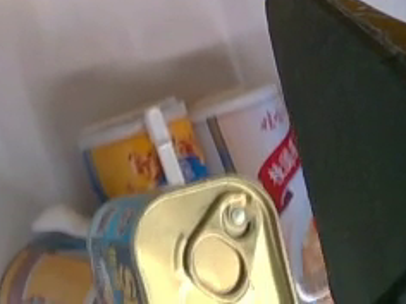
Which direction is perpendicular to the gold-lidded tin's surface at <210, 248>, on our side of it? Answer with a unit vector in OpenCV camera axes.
[0.44, -0.05, -0.90]
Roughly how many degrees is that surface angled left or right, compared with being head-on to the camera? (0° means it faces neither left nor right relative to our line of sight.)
right by 26°
